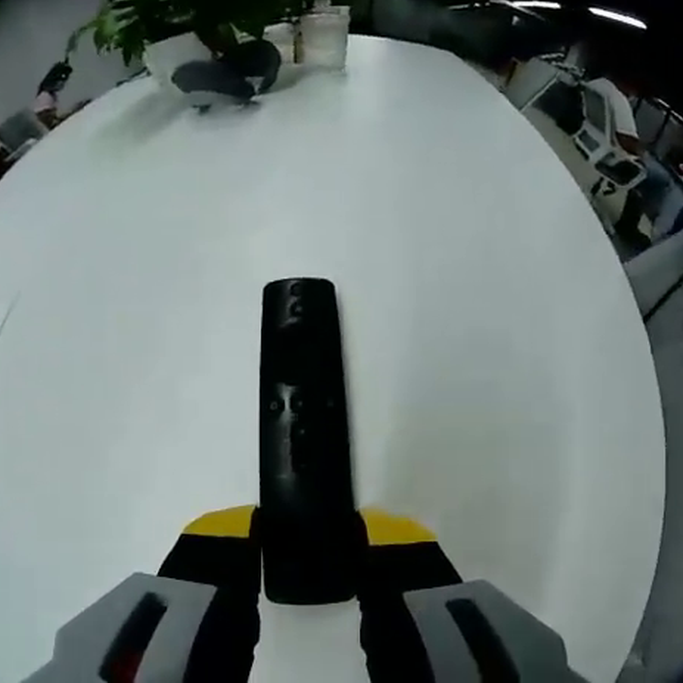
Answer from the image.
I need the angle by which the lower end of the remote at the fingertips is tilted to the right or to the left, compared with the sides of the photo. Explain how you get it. Ends: lower (313, 604); upper (295, 278)
Result: 3° to the right
